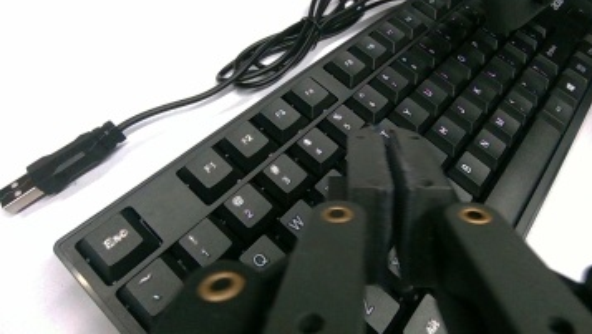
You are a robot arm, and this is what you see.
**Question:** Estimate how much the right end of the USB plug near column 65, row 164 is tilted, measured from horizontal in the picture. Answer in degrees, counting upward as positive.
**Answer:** 34

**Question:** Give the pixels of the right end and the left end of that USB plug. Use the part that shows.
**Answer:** column 117, row 129 and column 2, row 207

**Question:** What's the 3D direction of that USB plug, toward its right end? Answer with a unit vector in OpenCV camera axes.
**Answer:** (0.70, -0.66, 0.26)

